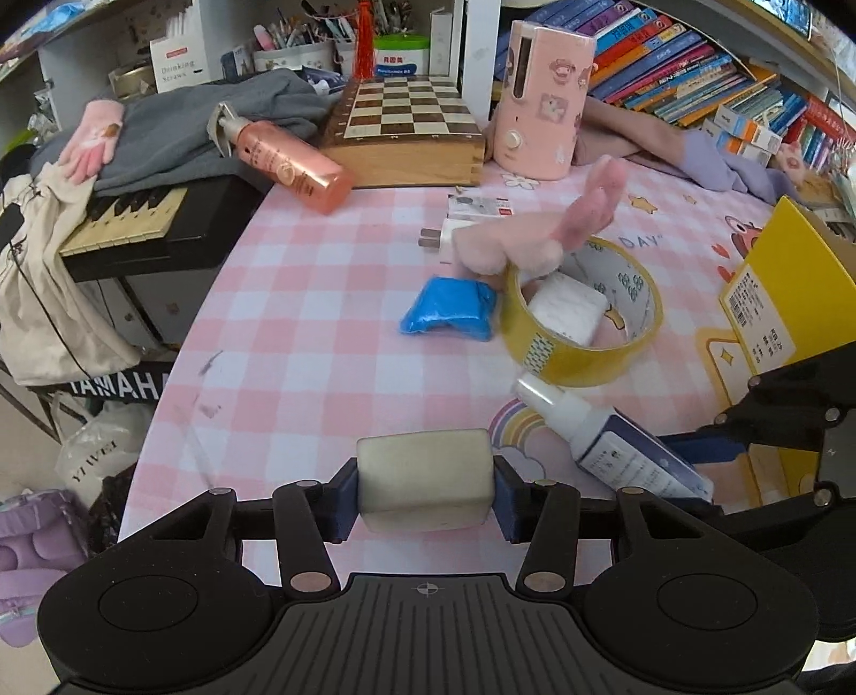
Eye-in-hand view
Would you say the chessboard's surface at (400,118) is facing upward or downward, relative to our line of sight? up
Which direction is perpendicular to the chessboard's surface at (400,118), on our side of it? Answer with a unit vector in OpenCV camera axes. (0.02, -0.61, -0.79)
